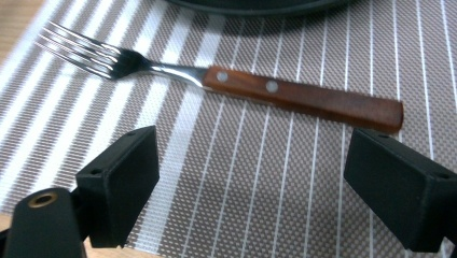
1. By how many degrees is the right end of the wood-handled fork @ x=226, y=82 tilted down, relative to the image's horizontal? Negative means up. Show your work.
Ends: right x=404, y=118; left x=36, y=44
Result: 11
